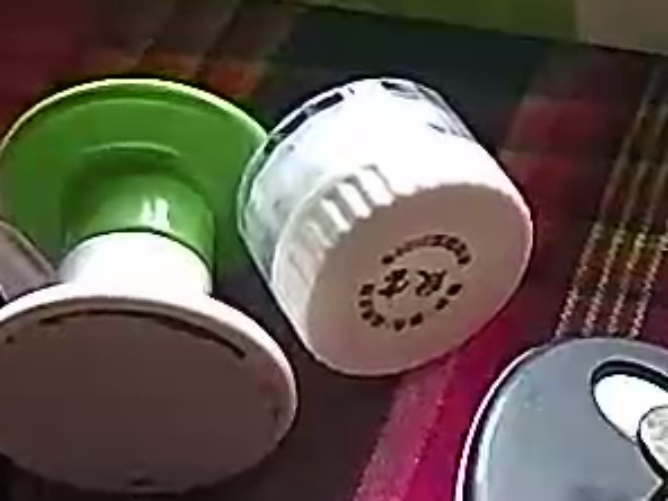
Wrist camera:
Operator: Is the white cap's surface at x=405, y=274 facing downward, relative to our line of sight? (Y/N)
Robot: Y
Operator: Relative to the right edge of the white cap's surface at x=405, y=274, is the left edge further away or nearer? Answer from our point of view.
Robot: Nearer
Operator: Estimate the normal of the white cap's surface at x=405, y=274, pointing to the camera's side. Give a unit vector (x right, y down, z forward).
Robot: (0.37, 0.62, -0.69)
